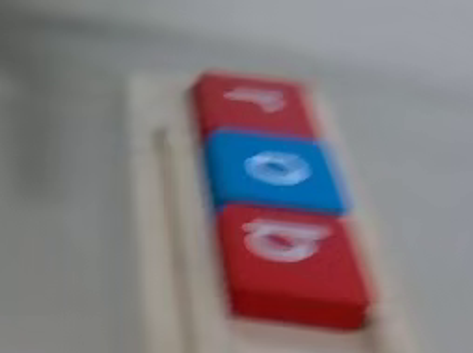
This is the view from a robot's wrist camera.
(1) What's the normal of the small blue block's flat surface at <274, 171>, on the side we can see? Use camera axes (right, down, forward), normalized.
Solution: (0.30, -0.81, -0.50)
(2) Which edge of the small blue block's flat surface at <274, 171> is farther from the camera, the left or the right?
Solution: right
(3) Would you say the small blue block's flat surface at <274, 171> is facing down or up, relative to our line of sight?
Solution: up
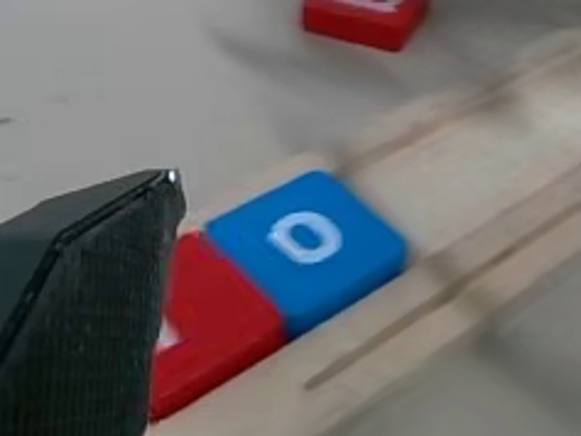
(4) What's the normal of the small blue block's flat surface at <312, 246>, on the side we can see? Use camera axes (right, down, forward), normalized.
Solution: (0.03, -0.73, -0.68)
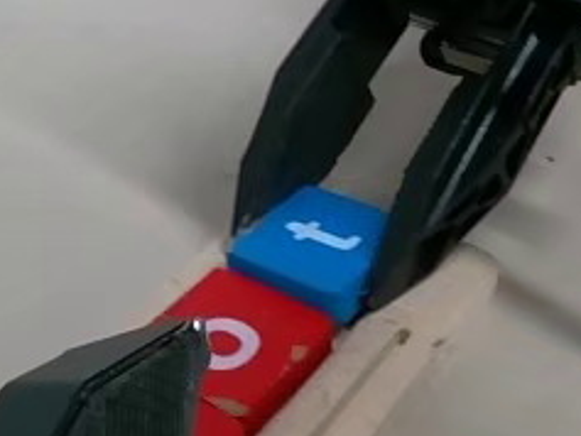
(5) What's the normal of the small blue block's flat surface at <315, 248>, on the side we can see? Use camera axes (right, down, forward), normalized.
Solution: (-0.07, -0.77, -0.63)
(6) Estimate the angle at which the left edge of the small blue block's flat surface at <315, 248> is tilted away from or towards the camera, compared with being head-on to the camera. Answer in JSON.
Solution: {"direction": "away", "degrees": 5}
